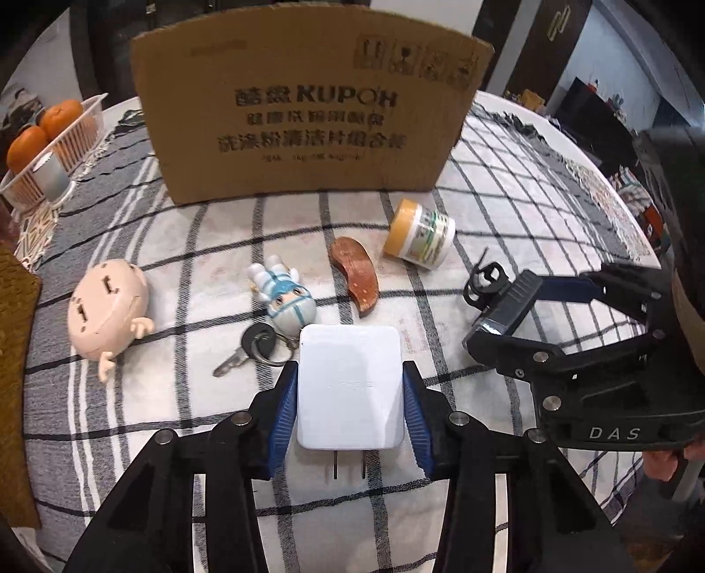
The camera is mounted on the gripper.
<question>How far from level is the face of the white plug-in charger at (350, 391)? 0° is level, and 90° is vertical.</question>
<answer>5 deg.</answer>
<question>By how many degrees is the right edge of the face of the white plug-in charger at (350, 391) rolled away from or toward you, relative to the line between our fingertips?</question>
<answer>3 deg away from me.</answer>
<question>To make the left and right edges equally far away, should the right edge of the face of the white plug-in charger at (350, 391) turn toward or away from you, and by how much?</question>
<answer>Turn it 4 deg toward me.</answer>
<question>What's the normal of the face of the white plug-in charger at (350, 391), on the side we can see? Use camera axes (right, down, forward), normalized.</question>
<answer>x=0.09, y=-0.44, z=-0.89</answer>
